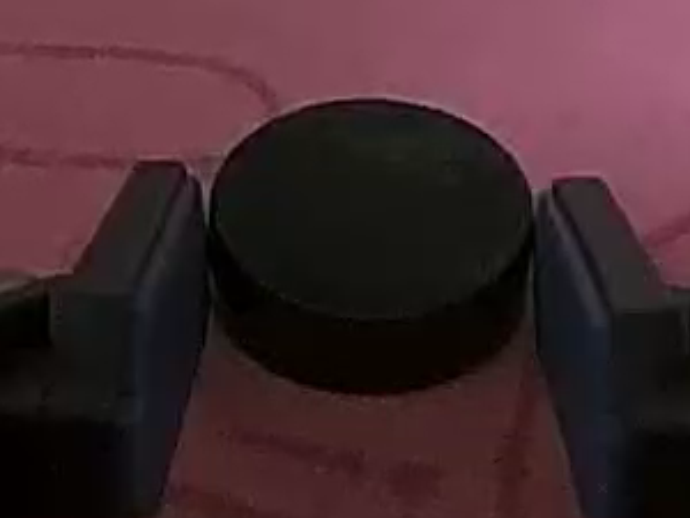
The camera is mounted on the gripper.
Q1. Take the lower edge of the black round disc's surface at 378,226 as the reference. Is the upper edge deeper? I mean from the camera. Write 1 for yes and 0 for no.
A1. 1

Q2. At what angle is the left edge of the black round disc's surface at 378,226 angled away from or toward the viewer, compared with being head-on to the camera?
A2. 0°

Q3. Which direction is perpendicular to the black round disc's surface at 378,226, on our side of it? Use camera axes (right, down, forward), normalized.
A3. [-0.01, -0.63, -0.77]

